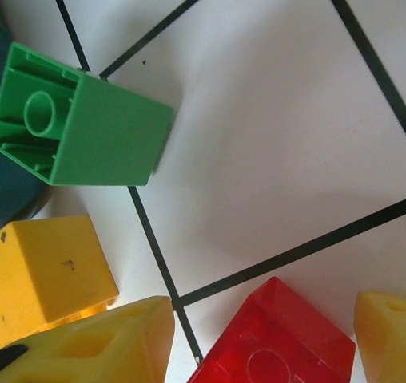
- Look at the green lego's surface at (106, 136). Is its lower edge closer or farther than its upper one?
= Farther.
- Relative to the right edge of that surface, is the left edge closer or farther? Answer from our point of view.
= Closer.
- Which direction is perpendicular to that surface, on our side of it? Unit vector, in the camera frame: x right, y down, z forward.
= (0.77, 0.43, -0.46)
